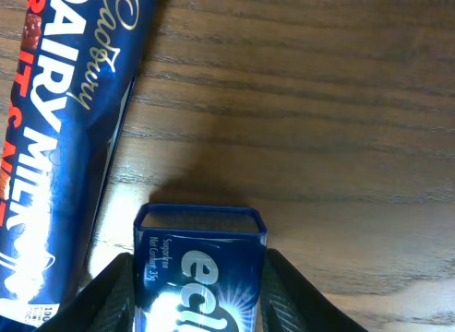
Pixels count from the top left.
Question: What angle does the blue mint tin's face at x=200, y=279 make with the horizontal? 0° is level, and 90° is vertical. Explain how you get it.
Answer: Normal (right, down, forward): (0.10, 0.22, -0.97)
Up: (0.08, 0.28, -0.96)
Result: 4°

